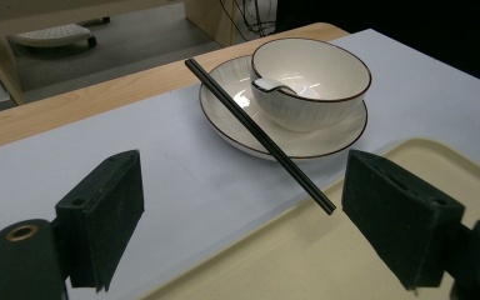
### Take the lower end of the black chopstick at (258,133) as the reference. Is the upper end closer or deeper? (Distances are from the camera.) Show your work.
Ends: upper (187,59); lower (333,211)
Axis, lower to upper (right, down, forward): x=-0.56, y=-0.66, z=0.51
Result: Deeper.

